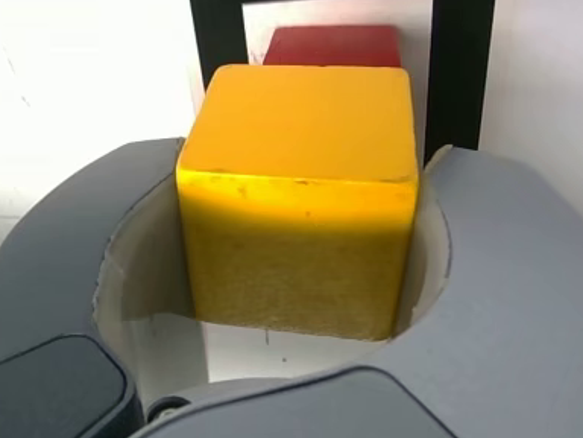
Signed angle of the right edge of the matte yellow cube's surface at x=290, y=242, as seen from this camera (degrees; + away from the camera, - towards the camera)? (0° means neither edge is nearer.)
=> -7
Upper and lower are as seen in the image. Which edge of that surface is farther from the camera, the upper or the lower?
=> The lower edge
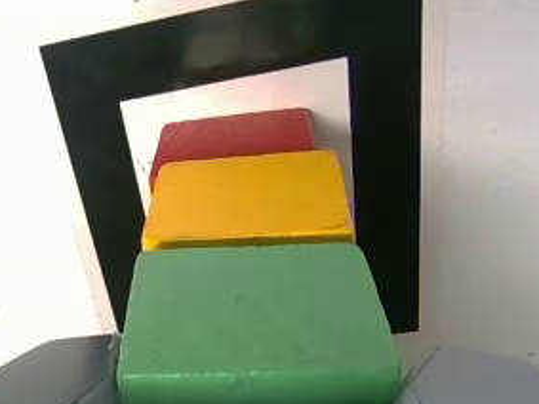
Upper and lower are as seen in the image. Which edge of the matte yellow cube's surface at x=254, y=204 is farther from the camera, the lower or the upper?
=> The upper edge
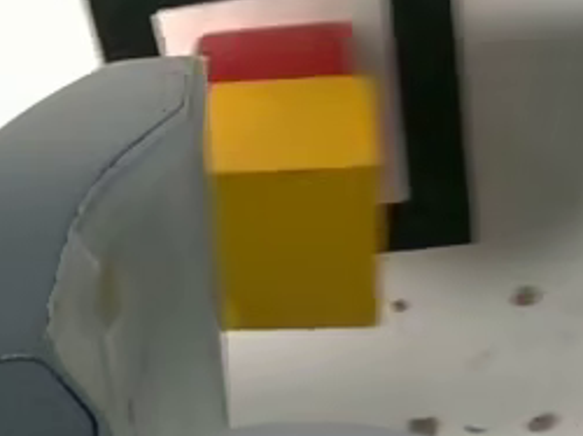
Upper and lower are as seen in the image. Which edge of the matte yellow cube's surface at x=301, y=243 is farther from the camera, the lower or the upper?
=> The lower edge
